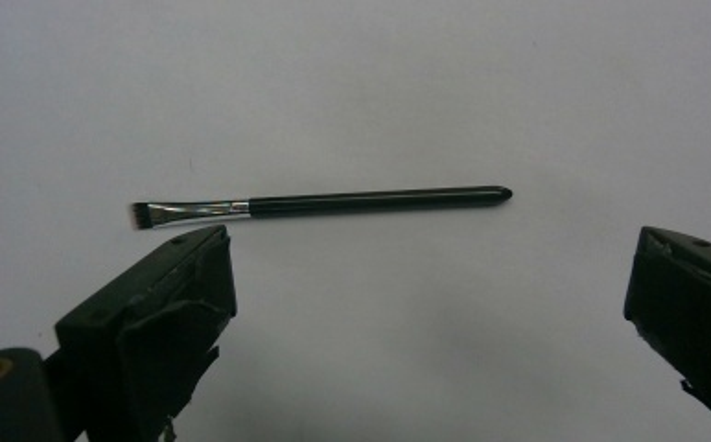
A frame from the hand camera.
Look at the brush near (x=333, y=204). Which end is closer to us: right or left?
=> The right end.
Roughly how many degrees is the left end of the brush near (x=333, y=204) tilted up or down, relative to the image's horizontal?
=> 3 degrees down.
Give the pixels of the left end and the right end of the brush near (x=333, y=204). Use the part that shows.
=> (x=132, y=216) and (x=511, y=194)
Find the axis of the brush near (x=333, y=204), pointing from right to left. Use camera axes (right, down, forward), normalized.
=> [-0.99, 0.06, 0.09]
